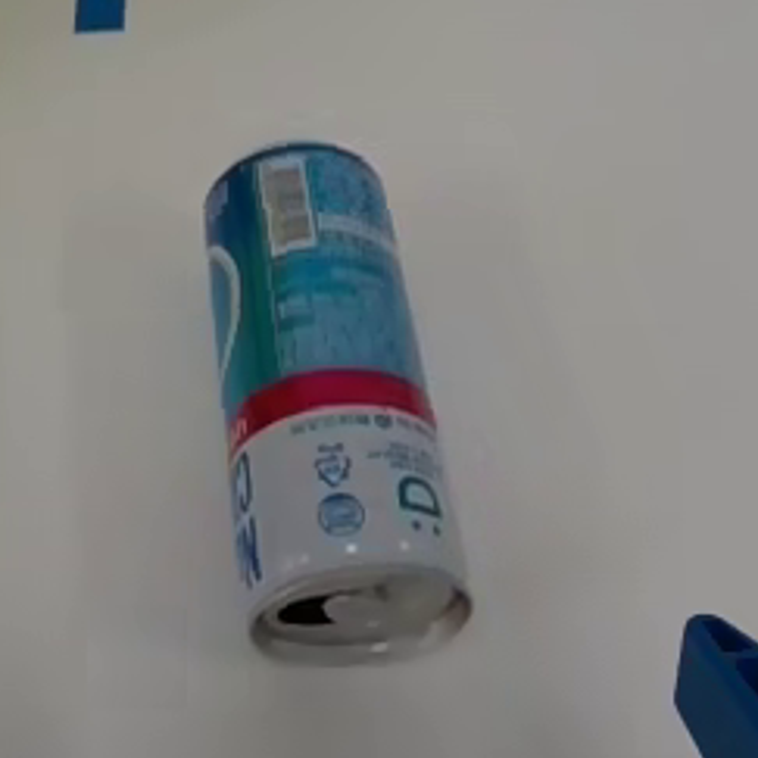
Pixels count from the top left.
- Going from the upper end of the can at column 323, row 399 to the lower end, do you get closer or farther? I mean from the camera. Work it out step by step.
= Ends: lower column 359, row 661; upper column 287, row 144
Axis, upper to lower (right, down, forward): (0.14, 0.85, -0.51)
Result: Closer
